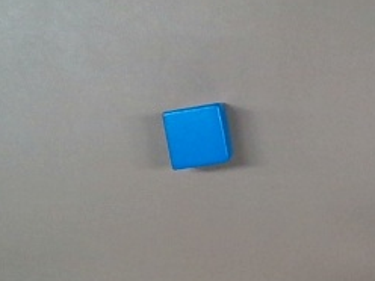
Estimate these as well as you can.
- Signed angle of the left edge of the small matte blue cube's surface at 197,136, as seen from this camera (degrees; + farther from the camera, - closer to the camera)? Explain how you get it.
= Normal (right, down, forward): x=-0.15, y=0.06, z=-0.99
Result: 8
